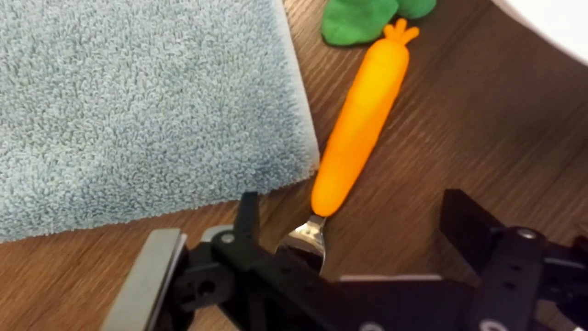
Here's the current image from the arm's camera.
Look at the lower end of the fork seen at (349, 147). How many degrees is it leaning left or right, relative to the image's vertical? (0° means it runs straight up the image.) left by 24 degrees
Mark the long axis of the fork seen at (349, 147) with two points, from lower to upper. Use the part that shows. (298, 263) and (405, 19)
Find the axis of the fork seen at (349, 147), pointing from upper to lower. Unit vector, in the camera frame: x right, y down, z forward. x=-0.37, y=0.91, z=0.20
